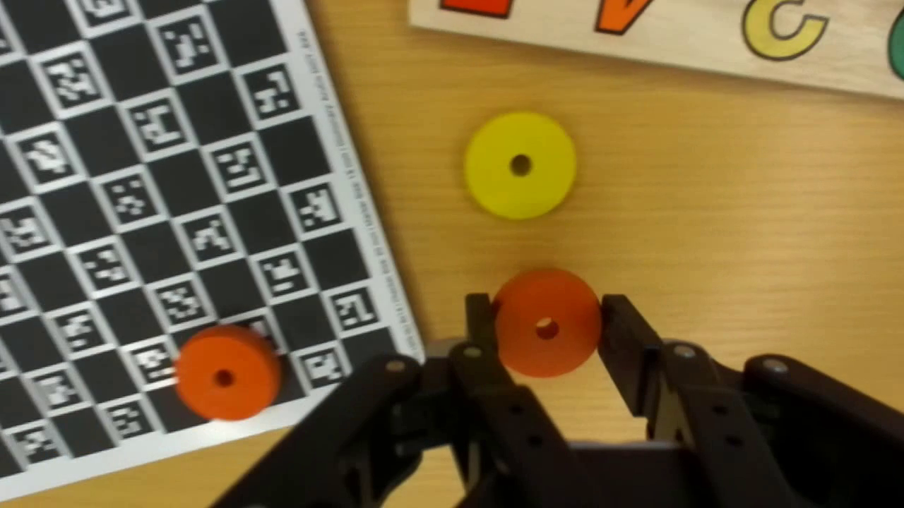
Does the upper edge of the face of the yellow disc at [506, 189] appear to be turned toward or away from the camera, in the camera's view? Toward.
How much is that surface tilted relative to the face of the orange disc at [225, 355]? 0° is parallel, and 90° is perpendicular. 5 degrees.
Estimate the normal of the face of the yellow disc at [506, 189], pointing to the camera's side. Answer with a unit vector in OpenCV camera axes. x=-0.02, y=0.32, z=-0.95
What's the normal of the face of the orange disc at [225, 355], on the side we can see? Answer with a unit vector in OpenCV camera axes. x=0.03, y=0.25, z=-0.97
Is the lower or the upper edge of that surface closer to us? Upper.
